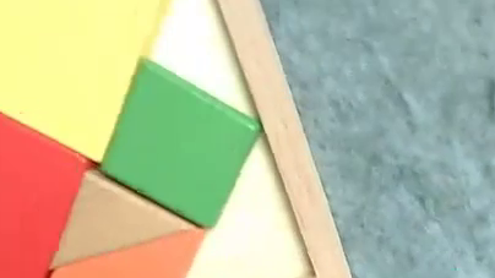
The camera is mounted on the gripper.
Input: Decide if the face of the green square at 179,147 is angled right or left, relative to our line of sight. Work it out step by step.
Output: Normal (right, down, forward): (-0.21, 0.09, -0.97)
Result: Left
